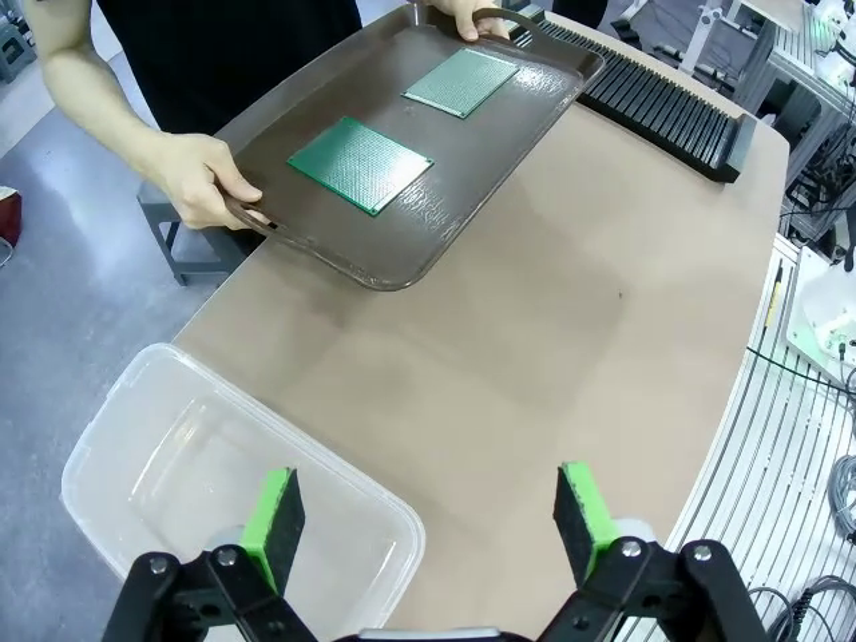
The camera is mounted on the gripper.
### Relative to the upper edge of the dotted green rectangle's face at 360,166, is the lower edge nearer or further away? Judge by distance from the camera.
Nearer.

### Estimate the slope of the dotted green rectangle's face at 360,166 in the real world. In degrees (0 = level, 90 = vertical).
5°.

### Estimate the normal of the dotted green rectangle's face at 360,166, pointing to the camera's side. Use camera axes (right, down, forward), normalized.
(-0.06, -0.47, -0.88)

